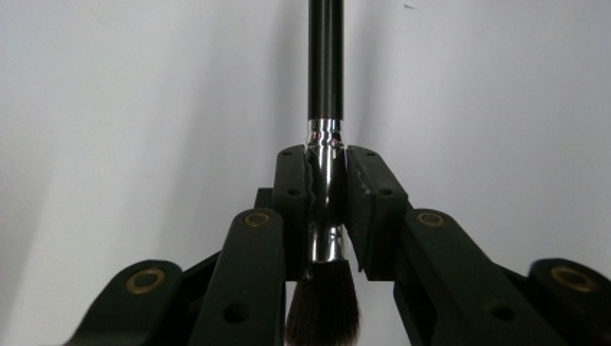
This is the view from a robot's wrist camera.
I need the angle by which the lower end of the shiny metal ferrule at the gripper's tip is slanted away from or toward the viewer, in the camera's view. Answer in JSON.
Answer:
{"direction": "away", "degrees": 5}
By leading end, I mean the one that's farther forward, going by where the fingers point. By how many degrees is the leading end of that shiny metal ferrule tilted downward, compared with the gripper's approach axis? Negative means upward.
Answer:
-74
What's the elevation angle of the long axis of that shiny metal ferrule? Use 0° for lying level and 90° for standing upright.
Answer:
5°
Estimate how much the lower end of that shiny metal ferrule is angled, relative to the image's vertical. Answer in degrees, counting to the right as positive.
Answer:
1
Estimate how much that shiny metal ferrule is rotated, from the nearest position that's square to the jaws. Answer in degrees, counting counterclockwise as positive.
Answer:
1
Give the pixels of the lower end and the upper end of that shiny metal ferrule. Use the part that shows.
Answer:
x=327, y=261 and x=326, y=118
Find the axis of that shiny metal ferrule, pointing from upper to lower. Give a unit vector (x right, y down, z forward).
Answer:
(0.02, 1.00, 0.03)
